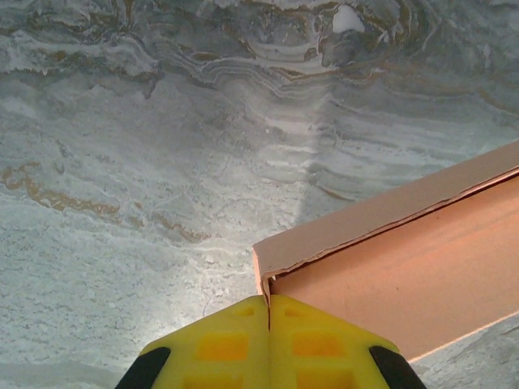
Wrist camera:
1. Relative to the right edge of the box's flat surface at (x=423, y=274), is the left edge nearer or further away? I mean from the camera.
nearer
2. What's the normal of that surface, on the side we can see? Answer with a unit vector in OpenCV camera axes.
(0.08, -0.03, -1.00)
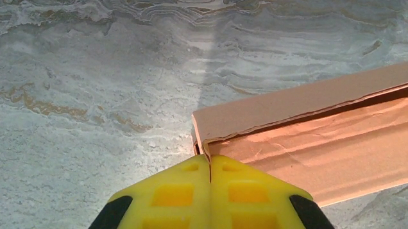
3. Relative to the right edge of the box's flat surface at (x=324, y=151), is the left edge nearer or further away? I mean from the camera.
nearer
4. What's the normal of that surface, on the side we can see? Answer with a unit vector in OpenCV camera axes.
(0.09, -0.04, -1.00)
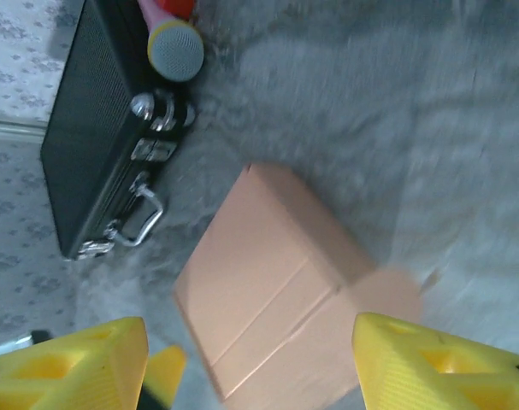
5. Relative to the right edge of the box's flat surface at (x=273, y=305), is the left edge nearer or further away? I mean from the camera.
further away
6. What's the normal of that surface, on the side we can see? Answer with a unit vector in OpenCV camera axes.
(-0.71, 0.01, -0.70)
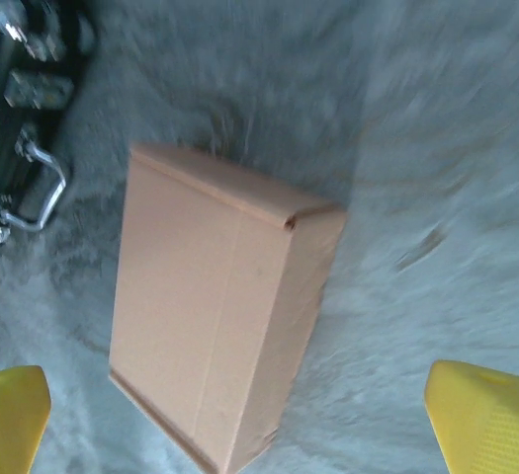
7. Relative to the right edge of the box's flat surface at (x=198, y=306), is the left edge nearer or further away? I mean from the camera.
further away
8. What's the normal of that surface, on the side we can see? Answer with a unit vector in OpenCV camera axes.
(-0.60, 0.17, -0.78)
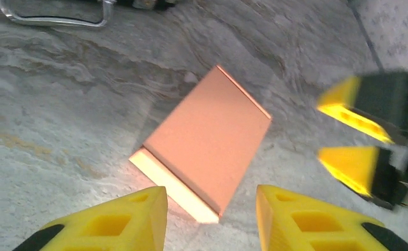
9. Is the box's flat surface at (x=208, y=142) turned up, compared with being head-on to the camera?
yes
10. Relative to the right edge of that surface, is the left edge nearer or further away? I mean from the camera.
nearer
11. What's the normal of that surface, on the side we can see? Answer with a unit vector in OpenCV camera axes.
(0.47, -0.32, -0.82)
